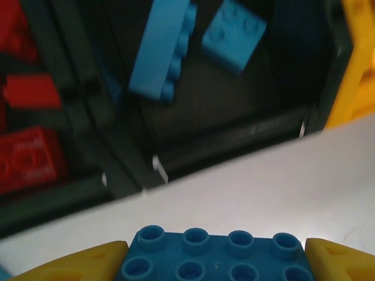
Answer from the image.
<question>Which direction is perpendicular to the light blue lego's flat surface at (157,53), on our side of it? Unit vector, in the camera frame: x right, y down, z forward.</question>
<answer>(0.06, 0.01, -1.00)</answer>
